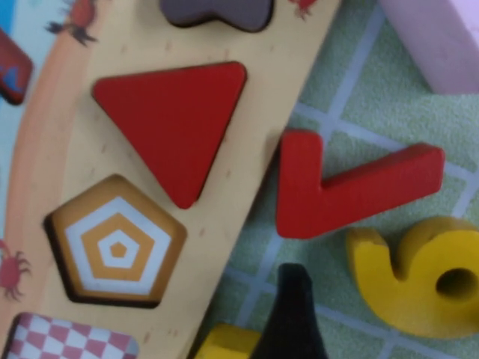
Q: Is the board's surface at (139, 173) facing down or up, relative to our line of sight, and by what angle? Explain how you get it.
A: Normal (right, down, forward): x=-0.06, y=0.18, z=-0.98
Result: 10° down
